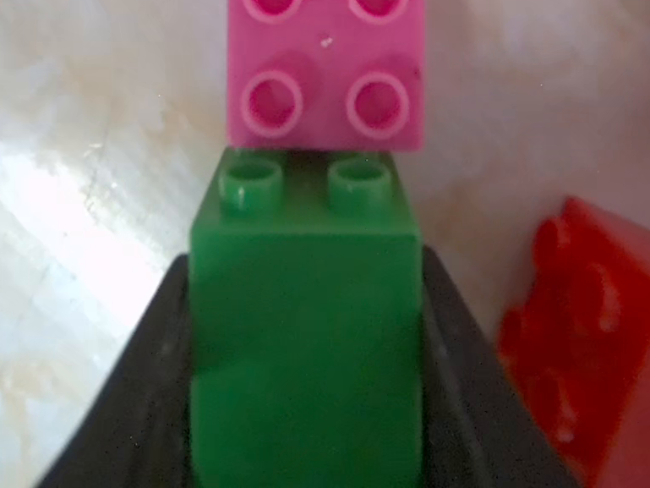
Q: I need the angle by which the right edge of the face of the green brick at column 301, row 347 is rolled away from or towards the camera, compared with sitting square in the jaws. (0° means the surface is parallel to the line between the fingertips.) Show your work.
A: Normal (right, down, forward): x=0.02, y=0.41, z=-0.91
Line between the fingertips: x=1.00, y=0.00, z=0.03
Result: 0°
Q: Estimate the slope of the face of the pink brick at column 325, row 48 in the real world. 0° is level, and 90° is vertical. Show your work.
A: Normal (right, down, forward): x=0.00, y=0.41, z=-0.91
Up: x=-0.01, y=0.42, z=-0.91
Result: 1°
